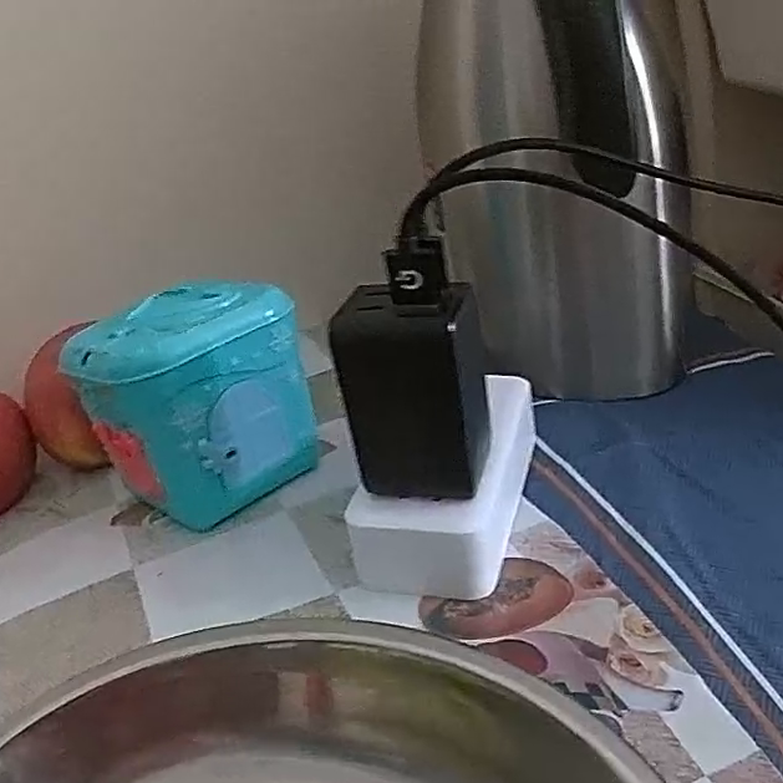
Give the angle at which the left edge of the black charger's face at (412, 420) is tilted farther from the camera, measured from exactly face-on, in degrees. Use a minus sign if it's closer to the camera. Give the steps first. Normal (right, down, forward): [-0.20, 0.49, -0.85]
Result: 13
